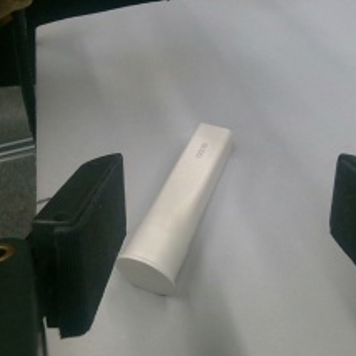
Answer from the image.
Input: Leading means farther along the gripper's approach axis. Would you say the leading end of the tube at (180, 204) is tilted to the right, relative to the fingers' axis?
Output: Yes
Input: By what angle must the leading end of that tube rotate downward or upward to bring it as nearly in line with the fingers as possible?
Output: Turn it 28° down
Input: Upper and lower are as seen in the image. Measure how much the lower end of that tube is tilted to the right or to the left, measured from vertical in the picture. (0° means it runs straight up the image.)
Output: 27° left
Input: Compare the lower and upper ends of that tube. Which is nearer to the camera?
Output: Lower
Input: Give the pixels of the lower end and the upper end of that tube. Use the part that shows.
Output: (139, 287) and (220, 126)
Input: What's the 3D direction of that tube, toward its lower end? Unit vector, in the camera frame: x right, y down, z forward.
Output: x=-0.38, y=0.70, z=-0.60
